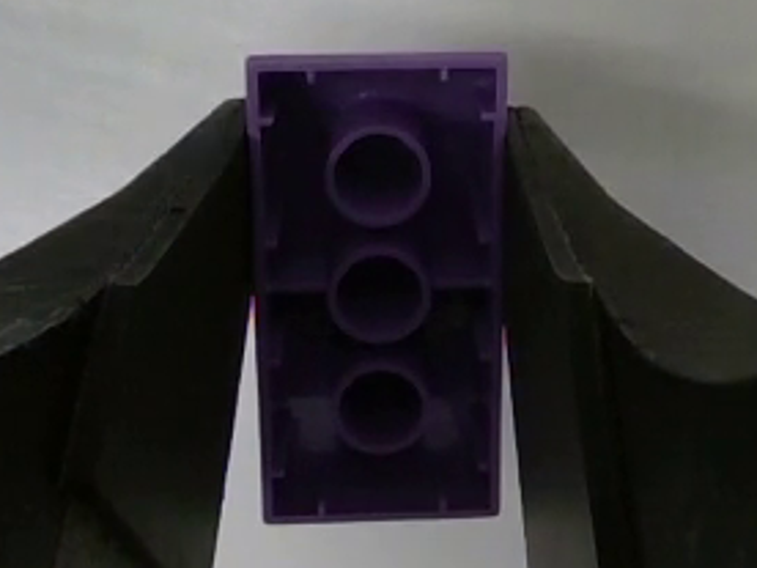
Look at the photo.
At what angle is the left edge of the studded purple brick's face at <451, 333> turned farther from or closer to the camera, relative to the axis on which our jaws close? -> 3° closer.
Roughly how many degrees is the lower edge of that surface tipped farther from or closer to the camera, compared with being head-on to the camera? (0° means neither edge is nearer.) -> 19° farther.
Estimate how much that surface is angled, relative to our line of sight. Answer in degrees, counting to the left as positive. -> -5
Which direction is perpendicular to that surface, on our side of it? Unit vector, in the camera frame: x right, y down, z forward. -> x=0.01, y=0.29, z=-0.96
